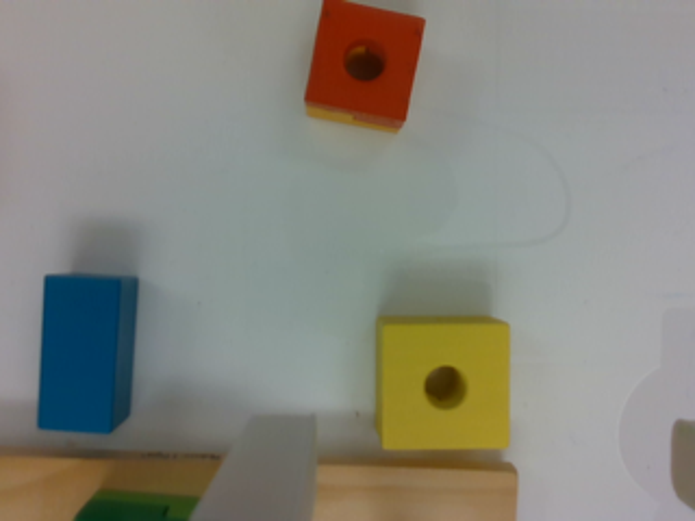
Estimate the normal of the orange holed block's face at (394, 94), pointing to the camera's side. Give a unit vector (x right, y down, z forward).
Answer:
(0.00, 0.02, -1.00)
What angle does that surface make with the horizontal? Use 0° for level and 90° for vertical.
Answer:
1°.
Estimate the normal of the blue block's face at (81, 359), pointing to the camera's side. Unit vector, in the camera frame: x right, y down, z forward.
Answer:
(0.04, 0.02, -1.00)
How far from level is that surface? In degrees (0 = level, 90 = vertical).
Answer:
1°.
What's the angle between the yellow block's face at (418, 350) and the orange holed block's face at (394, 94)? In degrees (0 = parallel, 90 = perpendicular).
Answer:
2°.
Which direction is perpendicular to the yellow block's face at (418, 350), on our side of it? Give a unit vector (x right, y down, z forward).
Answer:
(0.04, 0.03, -1.00)
